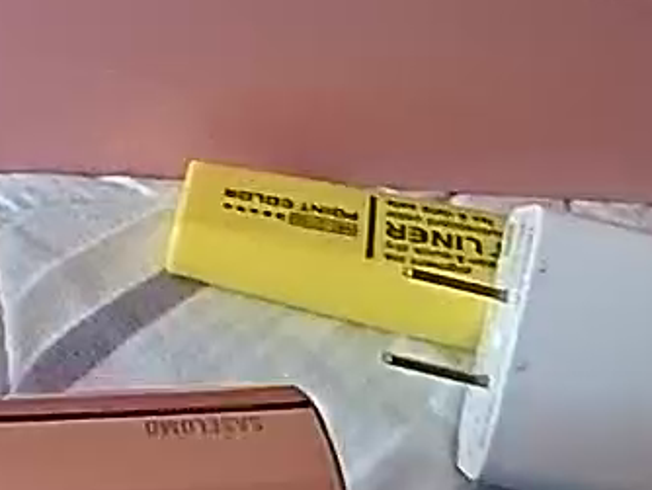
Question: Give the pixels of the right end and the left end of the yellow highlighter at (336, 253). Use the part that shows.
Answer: (498, 289) and (173, 218)

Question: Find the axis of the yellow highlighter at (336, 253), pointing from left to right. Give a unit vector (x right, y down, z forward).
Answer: x=0.98, y=0.21, z=0.03

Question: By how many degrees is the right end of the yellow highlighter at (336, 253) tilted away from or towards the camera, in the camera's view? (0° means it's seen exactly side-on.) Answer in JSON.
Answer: {"direction": "away", "degrees": 2}

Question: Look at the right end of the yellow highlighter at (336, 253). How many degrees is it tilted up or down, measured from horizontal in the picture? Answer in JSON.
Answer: {"direction": "down", "degrees": 12}

